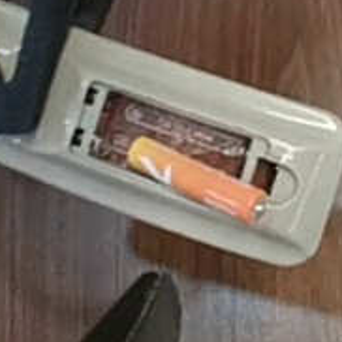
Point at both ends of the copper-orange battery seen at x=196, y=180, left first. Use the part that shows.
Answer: x=130, y=147 and x=264, y=211
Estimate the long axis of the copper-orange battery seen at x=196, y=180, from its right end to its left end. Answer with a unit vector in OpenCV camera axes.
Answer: (-0.86, -0.41, 0.30)
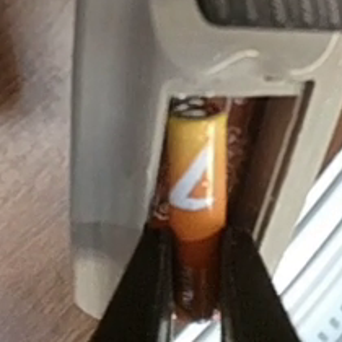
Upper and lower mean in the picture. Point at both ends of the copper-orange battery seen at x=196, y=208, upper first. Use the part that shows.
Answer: x=196, y=98 and x=196, y=318
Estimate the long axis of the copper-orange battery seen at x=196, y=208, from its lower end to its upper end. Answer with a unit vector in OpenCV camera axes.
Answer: (-0.02, -0.87, -0.50)
